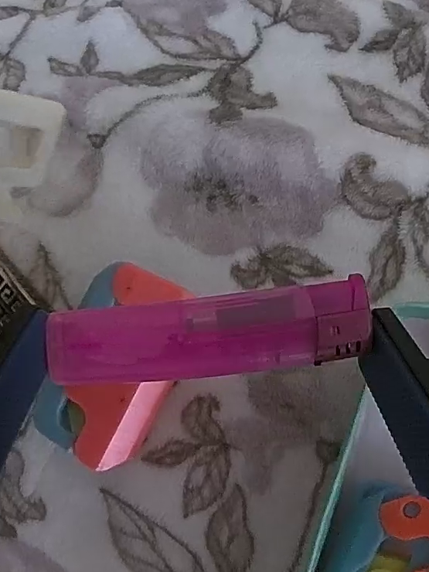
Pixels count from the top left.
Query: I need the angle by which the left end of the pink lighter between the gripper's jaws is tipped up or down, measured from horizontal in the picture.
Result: 7° down
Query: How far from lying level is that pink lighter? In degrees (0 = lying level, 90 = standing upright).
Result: 3°
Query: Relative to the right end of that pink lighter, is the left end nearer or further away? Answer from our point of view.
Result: Further away
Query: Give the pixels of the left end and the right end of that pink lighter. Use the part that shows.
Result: (x=46, y=351) and (x=371, y=314)
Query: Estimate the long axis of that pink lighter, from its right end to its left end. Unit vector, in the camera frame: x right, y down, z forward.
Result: x=-0.99, y=0.13, z=0.11
